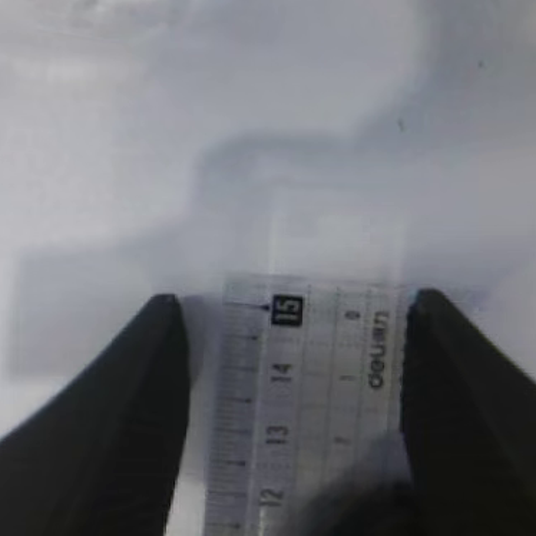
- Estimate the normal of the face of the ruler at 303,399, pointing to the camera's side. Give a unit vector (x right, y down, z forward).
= (0.00, 0.13, -0.99)
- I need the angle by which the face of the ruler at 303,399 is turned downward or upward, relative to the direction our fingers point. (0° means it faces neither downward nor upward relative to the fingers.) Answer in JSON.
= {"direction": "up", "degrees": 26}
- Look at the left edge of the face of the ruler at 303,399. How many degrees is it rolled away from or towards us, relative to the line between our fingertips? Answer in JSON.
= {"direction": "towards", "degrees": 1}
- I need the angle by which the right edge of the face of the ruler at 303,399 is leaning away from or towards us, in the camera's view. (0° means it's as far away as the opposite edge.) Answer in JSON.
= {"direction": "away", "degrees": 3}
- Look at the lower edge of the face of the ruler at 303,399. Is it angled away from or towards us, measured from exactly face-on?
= away
